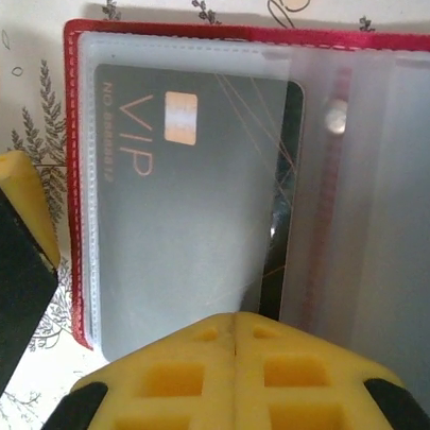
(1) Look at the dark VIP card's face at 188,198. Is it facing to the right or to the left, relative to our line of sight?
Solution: Left.
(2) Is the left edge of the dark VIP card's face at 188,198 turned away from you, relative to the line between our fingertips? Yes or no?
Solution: Yes.
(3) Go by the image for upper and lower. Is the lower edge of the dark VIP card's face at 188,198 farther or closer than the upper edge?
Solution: Farther.
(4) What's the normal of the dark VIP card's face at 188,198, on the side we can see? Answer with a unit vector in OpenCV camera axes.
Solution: [-0.56, 0.25, -0.79]
